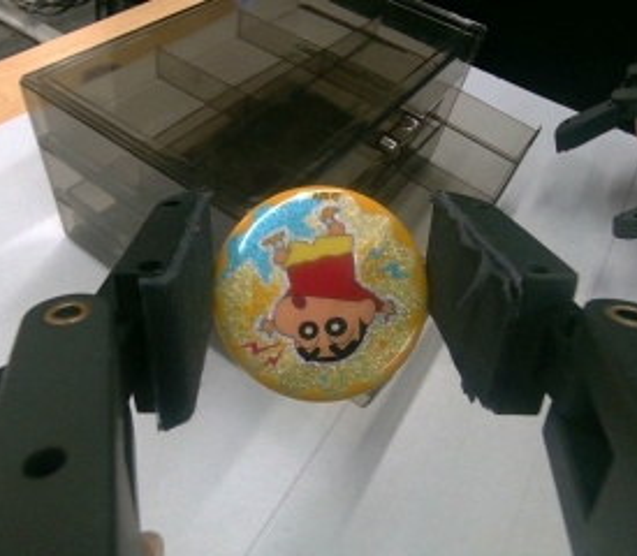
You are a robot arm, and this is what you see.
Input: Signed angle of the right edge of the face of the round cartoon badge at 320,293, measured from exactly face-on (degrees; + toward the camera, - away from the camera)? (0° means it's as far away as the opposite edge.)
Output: -4
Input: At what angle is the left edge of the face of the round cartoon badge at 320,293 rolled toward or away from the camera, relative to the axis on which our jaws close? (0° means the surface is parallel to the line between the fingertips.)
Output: 1 degree toward
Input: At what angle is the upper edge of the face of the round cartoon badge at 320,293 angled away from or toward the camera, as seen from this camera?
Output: 2 degrees away
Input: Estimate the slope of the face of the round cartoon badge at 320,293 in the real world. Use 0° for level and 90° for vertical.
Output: 36 degrees
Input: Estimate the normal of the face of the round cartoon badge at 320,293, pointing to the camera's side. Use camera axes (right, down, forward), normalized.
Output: x=0.07, y=-0.06, z=-1.00
